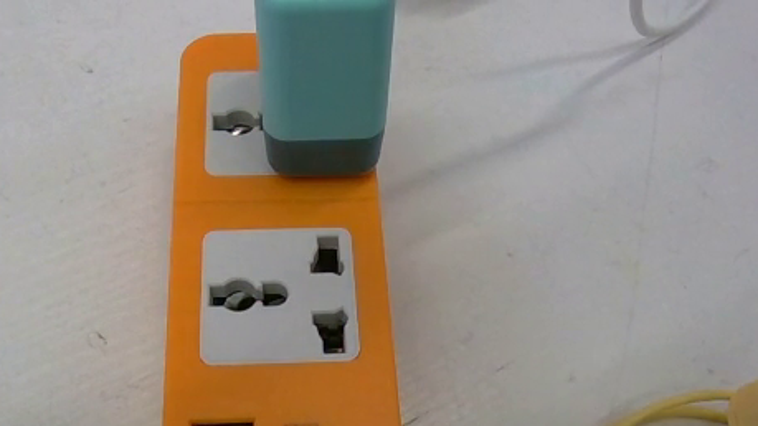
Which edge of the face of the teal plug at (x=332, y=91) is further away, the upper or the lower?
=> the lower edge
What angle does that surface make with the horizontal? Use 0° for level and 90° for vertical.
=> 78 degrees
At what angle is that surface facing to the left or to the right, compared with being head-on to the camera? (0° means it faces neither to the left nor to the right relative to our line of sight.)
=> to the right by 3 degrees
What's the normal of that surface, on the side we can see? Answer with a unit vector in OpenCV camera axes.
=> (0.10, 0.65, -0.75)
